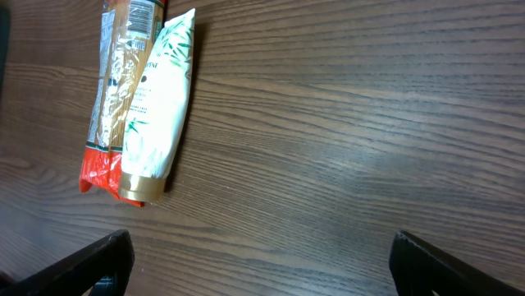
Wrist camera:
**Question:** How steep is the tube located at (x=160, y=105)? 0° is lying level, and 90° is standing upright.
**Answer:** 2 degrees

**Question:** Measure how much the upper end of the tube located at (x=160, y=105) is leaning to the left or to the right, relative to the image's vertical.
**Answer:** 14 degrees right

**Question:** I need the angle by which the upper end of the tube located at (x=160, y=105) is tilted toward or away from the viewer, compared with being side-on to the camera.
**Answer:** 4 degrees away

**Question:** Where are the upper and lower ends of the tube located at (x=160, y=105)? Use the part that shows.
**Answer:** (x=184, y=5) and (x=137, y=201)

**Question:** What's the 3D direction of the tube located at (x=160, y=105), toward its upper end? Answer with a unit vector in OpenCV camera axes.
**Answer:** [0.23, -0.97, 0.00]

